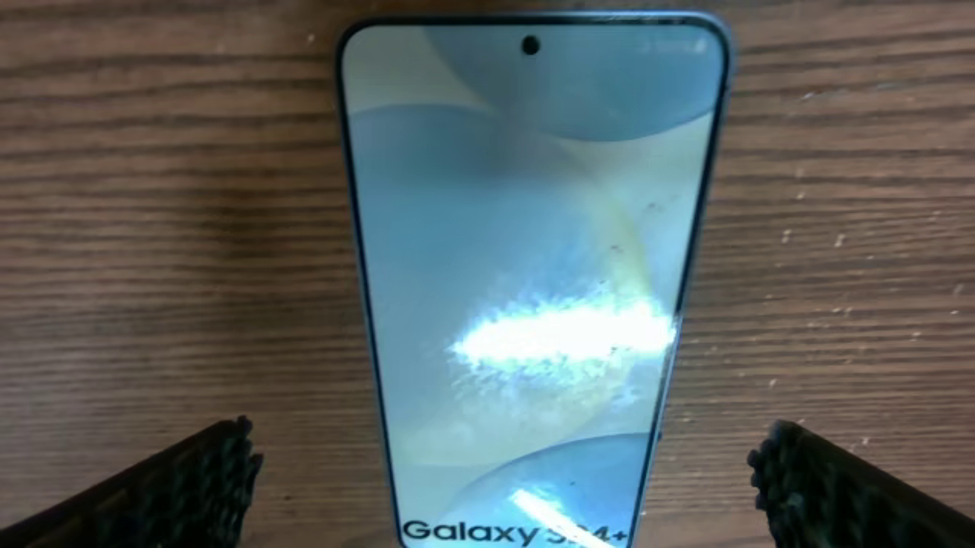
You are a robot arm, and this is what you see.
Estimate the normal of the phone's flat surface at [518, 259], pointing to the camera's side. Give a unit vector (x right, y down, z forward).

[-0.02, 0.46, -0.89]

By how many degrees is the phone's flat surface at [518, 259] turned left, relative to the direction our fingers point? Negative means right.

1

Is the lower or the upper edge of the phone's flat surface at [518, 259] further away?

The lower edge.

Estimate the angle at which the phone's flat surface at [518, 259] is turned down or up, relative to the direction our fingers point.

Down by 1°.

